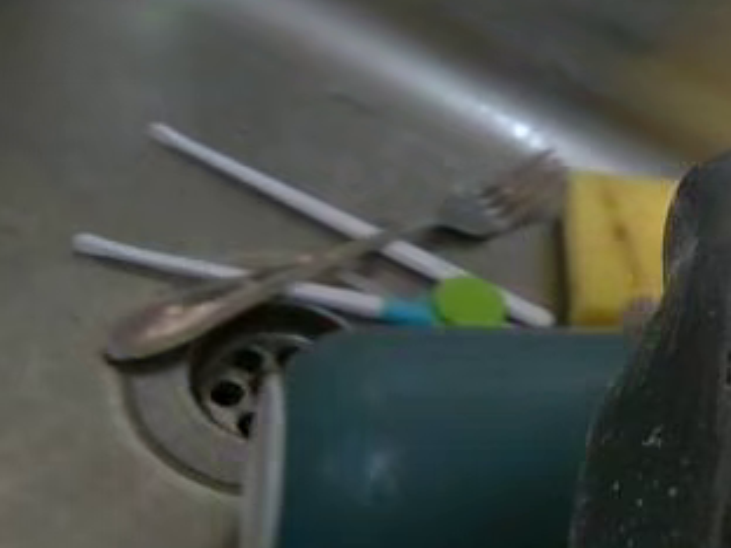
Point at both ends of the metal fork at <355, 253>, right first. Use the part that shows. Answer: <567, 178> and <100, 343>
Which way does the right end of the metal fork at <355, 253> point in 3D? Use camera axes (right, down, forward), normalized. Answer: x=0.83, y=-0.31, z=0.46
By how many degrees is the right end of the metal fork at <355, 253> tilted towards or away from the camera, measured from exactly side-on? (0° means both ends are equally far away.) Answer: 29° away
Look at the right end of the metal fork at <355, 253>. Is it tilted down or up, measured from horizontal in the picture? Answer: up
